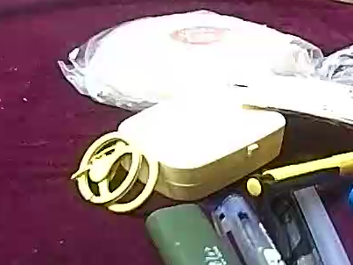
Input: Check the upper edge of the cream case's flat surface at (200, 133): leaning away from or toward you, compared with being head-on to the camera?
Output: Away.
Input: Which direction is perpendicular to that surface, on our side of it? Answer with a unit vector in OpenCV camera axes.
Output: (0.04, -0.82, -0.57)
